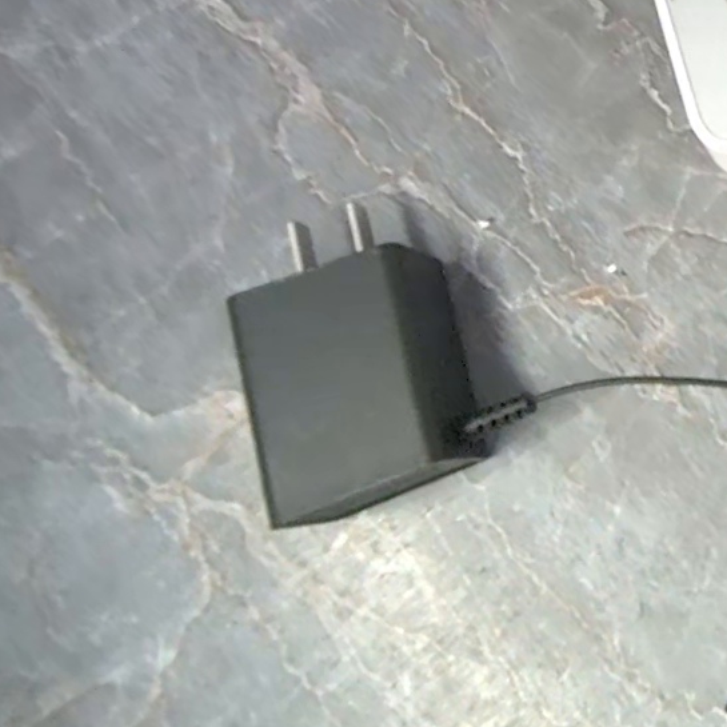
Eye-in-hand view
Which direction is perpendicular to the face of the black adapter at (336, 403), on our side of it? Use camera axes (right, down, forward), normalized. [-0.45, -0.12, -0.89]
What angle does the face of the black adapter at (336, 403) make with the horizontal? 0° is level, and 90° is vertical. 1°.
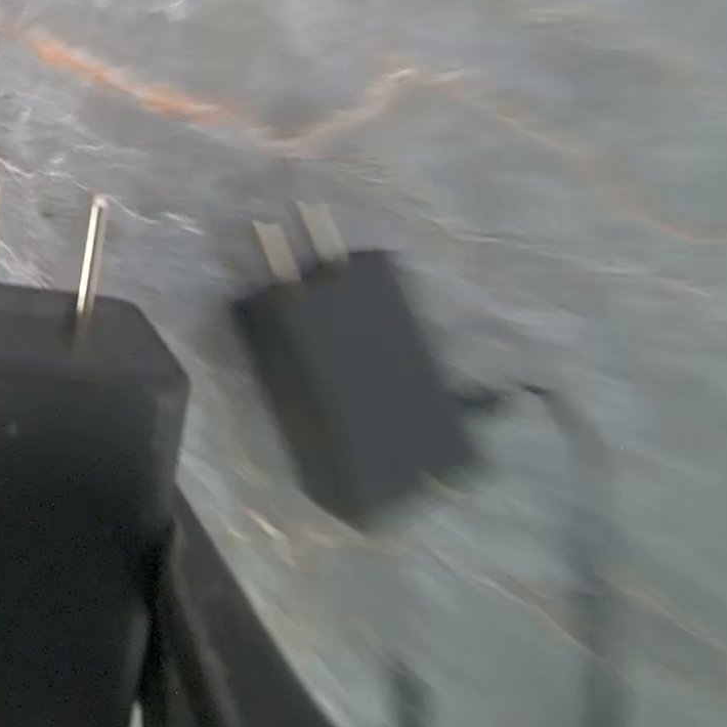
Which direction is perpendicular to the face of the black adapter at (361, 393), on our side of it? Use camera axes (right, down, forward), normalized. [0.53, 0.06, -0.85]
